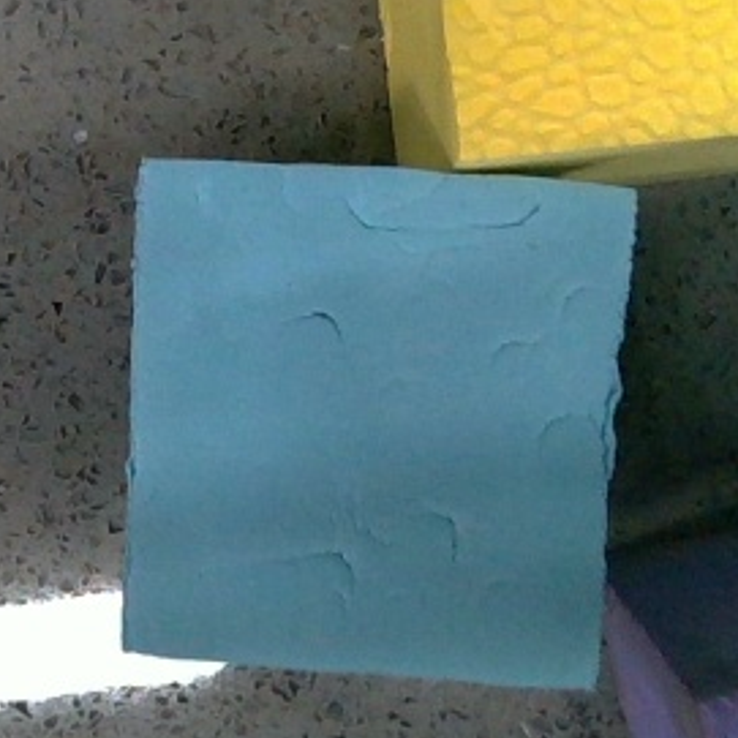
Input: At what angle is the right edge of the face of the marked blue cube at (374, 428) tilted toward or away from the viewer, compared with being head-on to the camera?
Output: Away by 5°.
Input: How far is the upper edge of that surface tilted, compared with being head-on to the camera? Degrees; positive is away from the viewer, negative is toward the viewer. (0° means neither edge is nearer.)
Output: -8
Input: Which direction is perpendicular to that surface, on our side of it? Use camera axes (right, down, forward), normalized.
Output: (0.09, 0.08, -0.99)
